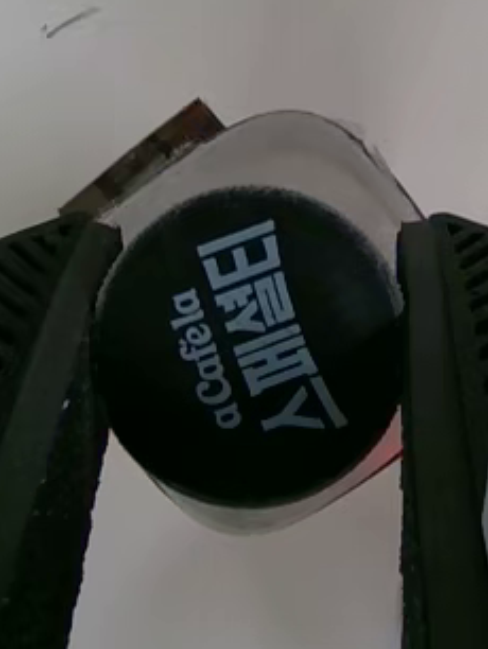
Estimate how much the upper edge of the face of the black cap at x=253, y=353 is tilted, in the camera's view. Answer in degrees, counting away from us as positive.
-18

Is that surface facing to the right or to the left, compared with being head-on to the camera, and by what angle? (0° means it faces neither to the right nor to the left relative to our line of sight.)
left by 2 degrees

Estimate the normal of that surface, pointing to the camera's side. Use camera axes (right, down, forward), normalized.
(-0.05, 0.27, -0.96)

